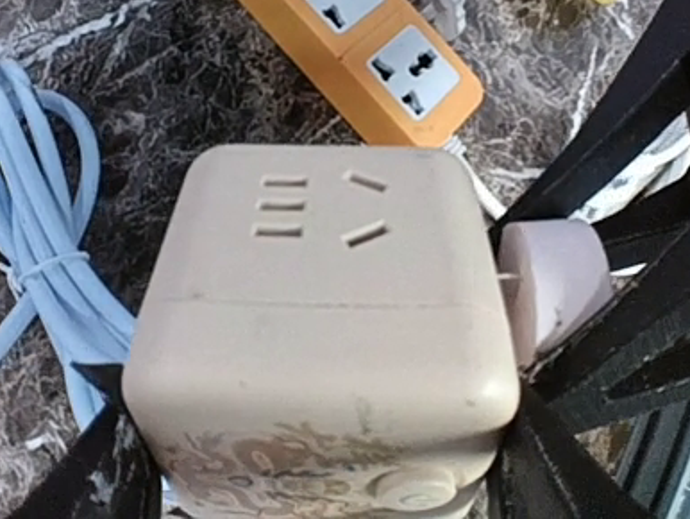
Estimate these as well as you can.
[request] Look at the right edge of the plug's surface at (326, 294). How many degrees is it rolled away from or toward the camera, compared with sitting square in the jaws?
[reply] 1 deg away from the camera
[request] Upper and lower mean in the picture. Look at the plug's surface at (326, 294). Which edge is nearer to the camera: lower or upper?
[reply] the lower edge
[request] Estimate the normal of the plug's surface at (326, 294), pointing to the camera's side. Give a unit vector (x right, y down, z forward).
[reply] (0.02, -0.70, -0.72)
